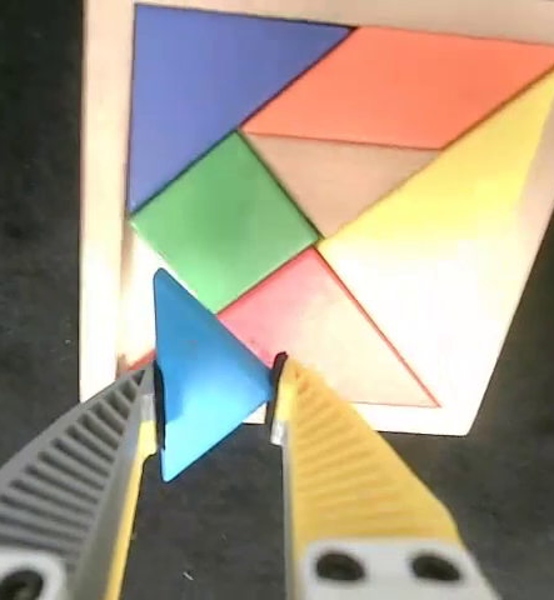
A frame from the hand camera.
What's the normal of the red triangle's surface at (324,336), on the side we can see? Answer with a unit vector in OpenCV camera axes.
x=0.10, y=0.44, z=-0.89
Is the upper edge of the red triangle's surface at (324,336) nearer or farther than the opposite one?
nearer
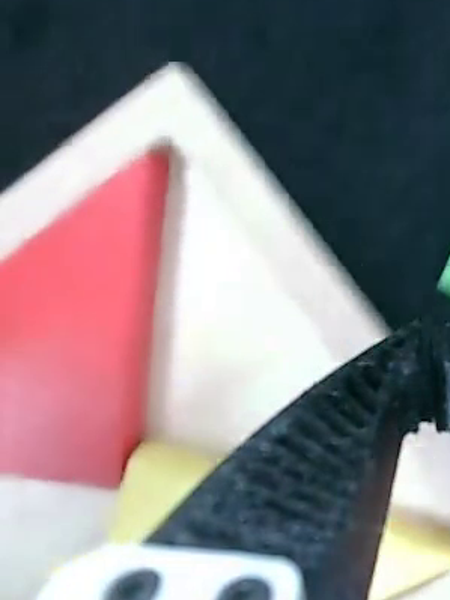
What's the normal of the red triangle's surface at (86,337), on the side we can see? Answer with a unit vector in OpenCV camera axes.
x=-0.33, y=0.15, z=-0.93
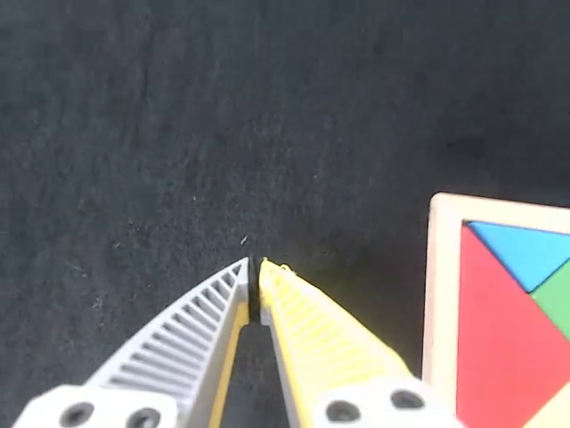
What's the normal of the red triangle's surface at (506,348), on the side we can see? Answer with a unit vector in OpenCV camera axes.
x=0.06, y=-0.18, z=-0.98
